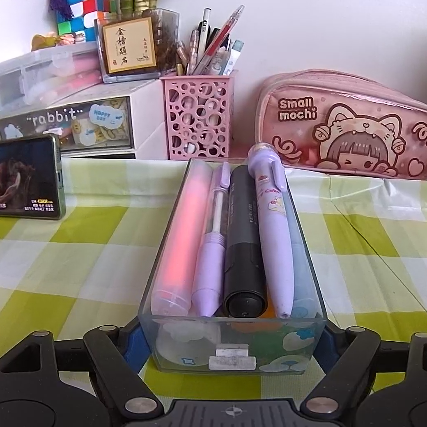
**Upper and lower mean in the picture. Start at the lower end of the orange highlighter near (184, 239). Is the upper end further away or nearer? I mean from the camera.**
Further away.

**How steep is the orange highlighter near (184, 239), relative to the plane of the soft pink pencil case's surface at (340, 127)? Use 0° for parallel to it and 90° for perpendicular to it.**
88°.

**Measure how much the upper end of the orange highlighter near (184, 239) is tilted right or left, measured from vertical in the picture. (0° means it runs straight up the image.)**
Right by 14°.

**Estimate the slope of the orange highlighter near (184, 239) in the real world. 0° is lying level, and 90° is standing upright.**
1°.

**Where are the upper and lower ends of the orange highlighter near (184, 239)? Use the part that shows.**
(205, 161) and (166, 318)

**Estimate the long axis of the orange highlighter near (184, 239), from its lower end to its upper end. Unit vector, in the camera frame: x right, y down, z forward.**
[0.07, -0.52, 0.85]

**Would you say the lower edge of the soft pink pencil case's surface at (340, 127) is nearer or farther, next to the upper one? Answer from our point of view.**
Farther.

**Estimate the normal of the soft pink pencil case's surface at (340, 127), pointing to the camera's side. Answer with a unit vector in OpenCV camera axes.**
[-0.11, 0.51, -0.86]

